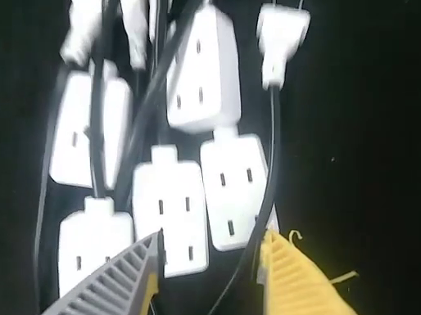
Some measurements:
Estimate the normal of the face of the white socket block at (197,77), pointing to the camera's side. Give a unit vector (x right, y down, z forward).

(-0.35, -0.15, -0.92)

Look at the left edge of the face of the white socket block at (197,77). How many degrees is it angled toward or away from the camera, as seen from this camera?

24° away from the camera.

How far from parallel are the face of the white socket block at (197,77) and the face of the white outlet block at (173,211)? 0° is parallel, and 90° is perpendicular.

28°.

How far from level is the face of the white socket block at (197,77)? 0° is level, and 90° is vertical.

20°.

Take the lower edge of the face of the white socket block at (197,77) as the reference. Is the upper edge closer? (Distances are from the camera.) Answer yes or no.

No.

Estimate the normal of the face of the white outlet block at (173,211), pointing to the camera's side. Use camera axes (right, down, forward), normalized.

(0.12, -0.20, -0.97)

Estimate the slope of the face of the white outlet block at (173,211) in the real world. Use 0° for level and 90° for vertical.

9°.

